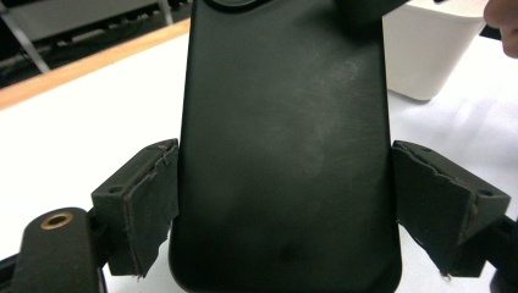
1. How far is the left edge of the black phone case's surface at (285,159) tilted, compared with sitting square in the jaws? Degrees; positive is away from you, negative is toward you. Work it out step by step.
Normal (right, down, forward): x=0.04, y=-0.16, z=-0.99
Line between the fingertips: x=1.00, y=0.00, z=0.00
Result: -2
